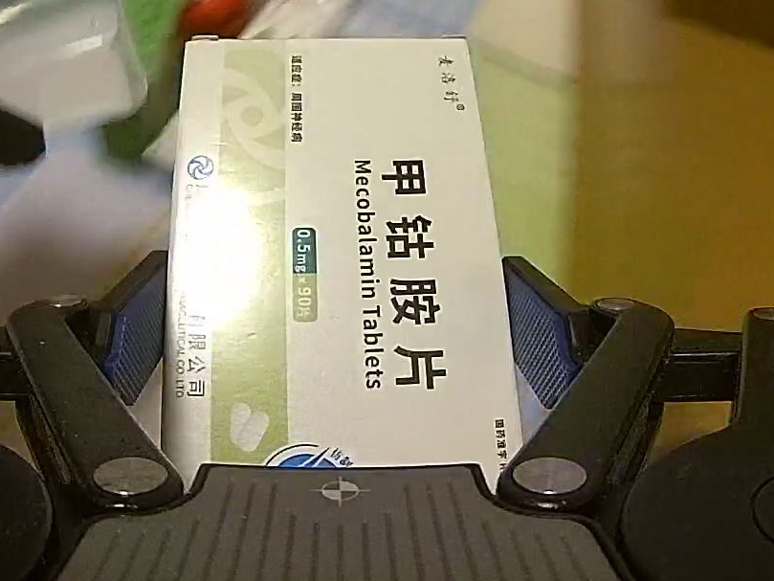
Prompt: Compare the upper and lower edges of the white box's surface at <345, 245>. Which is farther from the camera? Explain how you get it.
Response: Normal (right, down, forward): [0.09, -0.33, -0.94]
Result: The upper edge.

